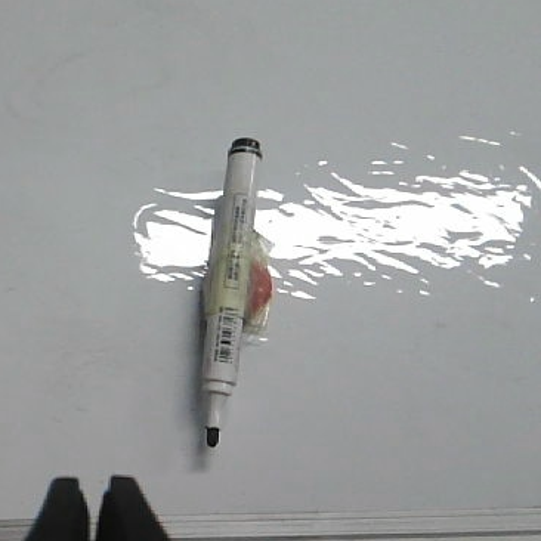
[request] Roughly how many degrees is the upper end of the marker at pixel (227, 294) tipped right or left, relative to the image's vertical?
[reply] 5° right.
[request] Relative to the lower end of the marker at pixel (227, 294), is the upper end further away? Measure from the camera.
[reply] Yes.
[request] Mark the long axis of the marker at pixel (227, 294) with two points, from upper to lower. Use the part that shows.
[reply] (242, 137) and (213, 446)
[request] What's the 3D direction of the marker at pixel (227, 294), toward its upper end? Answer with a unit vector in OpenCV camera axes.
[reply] [0.06, -0.92, 0.39]
